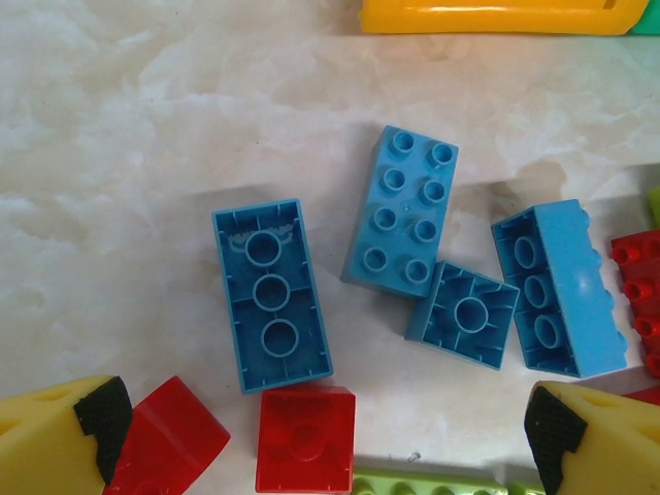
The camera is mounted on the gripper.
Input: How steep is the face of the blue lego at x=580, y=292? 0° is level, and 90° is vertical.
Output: 1°
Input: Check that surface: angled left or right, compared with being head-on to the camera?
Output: right
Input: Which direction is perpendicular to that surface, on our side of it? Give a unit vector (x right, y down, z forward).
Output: [0.11, -0.18, -0.98]
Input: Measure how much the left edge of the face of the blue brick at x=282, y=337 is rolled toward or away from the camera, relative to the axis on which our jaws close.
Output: 5° toward
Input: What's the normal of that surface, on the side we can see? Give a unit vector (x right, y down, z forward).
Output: [0.09, -0.18, -0.98]
